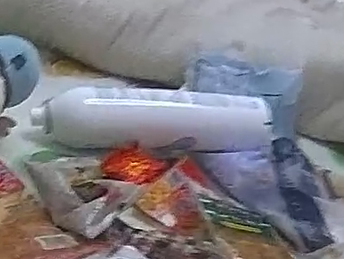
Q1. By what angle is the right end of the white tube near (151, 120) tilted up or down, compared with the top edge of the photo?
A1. 2 degrees down

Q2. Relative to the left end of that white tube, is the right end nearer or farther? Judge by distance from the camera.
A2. farther

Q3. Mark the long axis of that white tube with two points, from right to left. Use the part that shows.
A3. (272, 126) and (30, 118)

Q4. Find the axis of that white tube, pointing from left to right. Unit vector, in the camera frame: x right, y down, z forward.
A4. x=0.95, y=0.04, z=0.32

